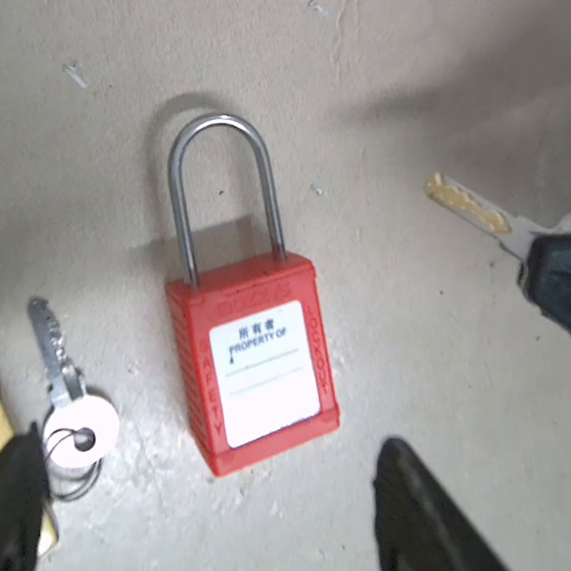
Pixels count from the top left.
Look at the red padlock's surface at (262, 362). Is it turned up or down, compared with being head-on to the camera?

Down

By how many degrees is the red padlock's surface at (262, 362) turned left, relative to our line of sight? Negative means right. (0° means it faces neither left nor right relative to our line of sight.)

-24

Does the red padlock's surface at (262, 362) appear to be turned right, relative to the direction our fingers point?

Yes

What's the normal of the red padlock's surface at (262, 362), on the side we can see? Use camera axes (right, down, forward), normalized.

[0.42, 0.20, -0.88]

